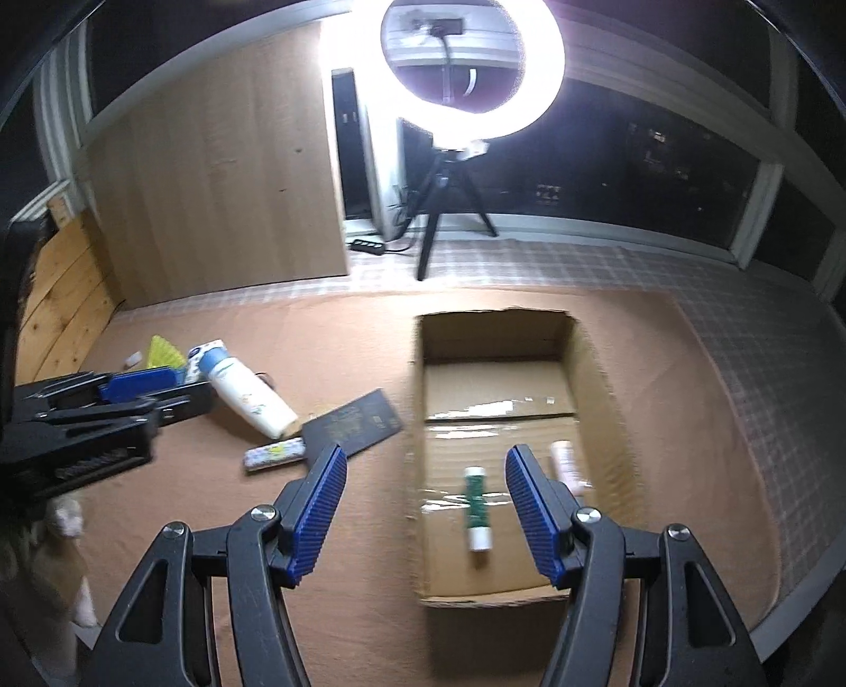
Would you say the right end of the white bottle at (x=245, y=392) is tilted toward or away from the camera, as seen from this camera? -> toward
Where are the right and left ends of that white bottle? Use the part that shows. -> (x=288, y=430) and (x=205, y=352)
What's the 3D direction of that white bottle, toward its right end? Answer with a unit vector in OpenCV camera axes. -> [0.83, 0.52, -0.20]
